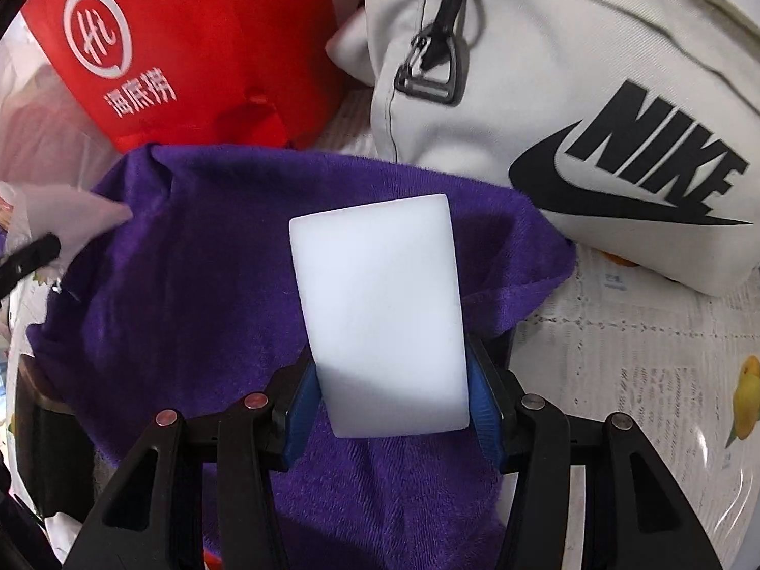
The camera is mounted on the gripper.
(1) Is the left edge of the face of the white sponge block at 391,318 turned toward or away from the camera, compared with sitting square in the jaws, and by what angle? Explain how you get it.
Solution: Normal (right, down, forward): [-0.13, 0.08, -0.99]
Line between the fingertips: [1.00, 0.00, -0.04]
Result: Away from the camera by 5°
